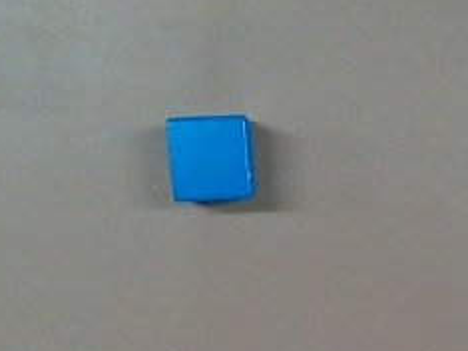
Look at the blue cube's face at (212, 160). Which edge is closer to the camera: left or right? Right
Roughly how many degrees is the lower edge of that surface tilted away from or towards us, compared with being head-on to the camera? 0°
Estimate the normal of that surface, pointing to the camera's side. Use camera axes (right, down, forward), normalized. [-0.14, 0.02, -0.99]
